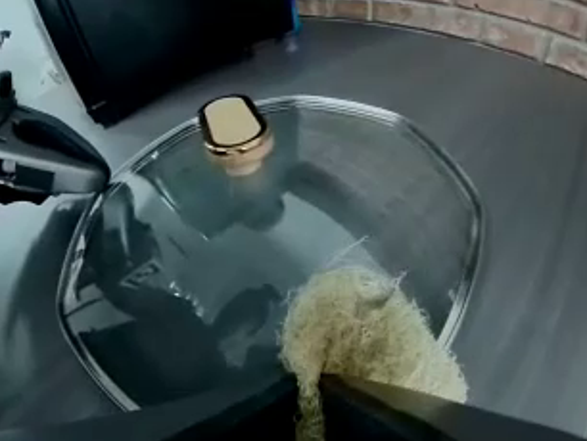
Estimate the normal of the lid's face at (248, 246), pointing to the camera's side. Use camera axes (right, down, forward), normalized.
x=-0.14, y=-0.66, z=-0.73
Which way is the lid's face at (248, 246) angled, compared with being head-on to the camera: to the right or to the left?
To the left.
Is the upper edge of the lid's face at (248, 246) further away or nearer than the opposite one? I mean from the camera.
Further away.
